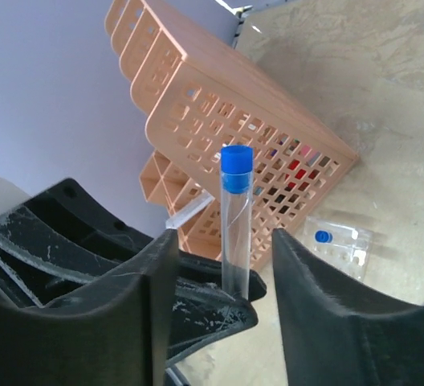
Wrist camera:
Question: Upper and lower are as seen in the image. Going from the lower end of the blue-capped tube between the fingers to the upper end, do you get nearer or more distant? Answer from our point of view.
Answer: nearer

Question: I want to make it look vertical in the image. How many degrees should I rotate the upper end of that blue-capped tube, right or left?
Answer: turn it left by 1 degree

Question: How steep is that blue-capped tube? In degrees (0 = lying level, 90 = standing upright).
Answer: 30 degrees

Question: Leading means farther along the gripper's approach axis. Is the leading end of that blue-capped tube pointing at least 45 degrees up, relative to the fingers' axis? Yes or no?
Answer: yes

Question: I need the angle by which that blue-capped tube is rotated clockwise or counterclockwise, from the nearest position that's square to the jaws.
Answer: 0 degrees

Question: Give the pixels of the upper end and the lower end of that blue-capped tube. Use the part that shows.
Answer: (237, 145) and (234, 297)

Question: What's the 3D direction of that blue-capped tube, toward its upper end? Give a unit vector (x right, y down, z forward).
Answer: (-0.02, -0.90, -0.44)

